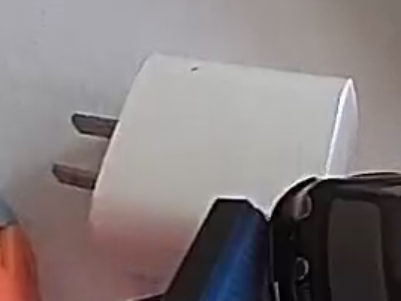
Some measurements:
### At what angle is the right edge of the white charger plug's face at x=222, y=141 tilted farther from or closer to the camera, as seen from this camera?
12 deg closer to the camera

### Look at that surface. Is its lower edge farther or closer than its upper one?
Closer

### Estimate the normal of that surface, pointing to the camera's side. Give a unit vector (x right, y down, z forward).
(-0.19, -0.51, -0.84)

